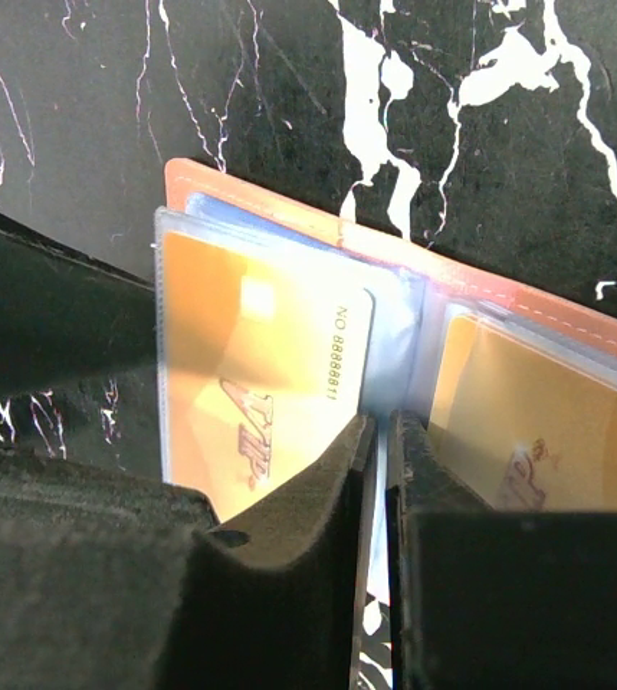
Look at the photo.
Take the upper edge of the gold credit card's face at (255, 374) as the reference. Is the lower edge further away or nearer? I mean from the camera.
further away

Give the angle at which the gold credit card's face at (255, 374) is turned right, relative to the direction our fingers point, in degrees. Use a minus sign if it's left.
-29

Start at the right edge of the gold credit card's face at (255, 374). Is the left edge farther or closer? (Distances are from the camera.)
farther

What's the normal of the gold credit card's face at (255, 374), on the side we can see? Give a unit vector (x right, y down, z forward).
x=-0.56, y=0.35, z=-0.75

